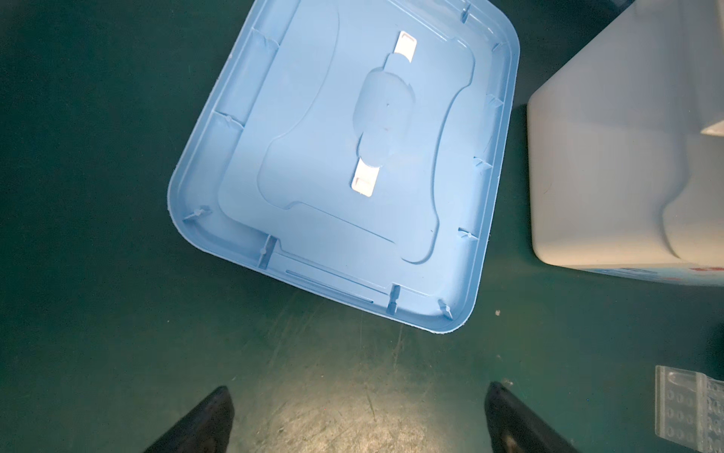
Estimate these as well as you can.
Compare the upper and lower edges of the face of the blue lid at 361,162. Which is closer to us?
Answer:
Lower.
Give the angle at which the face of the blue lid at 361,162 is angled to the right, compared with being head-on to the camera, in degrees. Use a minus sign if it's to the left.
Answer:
21
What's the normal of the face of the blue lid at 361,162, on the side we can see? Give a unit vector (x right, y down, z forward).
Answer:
[0.33, -0.20, -0.92]
